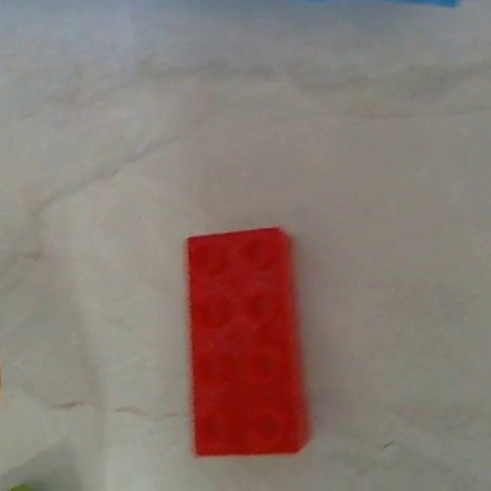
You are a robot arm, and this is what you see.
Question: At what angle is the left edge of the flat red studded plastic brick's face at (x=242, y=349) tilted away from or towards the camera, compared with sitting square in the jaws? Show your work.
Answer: Normal (right, down, forward): (-0.22, -0.11, -0.97)
Line between the fingertips: (1.00, -0.01, -0.03)
Result: 11° away from the camera

